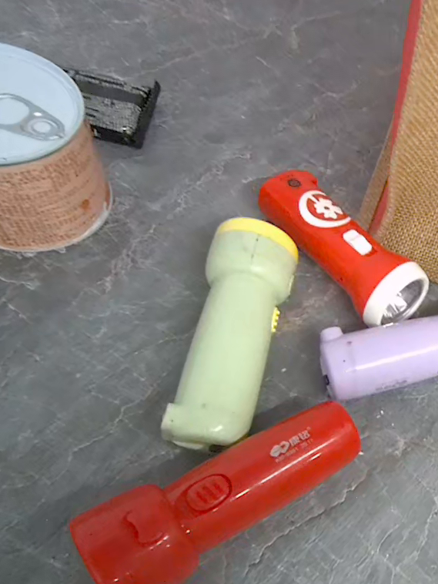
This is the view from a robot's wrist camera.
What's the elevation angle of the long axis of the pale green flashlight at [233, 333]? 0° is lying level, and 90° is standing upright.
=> 5 degrees
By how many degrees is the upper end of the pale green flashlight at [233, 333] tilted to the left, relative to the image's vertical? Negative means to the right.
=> -14
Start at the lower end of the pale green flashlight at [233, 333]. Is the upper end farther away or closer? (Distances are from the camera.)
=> farther away
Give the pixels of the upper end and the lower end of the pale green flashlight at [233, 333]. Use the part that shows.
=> [262, 220] and [204, 450]
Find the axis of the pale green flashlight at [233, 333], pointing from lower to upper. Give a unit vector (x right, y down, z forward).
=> (0.24, -0.86, 0.46)
